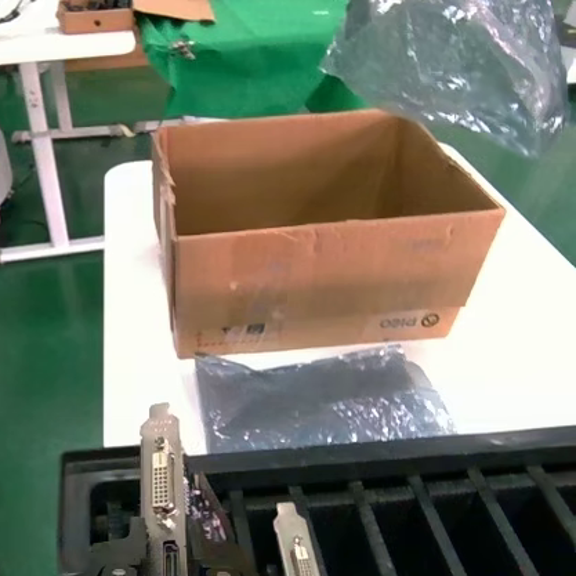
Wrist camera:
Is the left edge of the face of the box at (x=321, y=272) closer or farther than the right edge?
closer
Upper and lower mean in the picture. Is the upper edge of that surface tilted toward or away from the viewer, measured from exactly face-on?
toward
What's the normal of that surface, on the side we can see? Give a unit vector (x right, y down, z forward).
x=0.25, y=0.65, z=-0.72
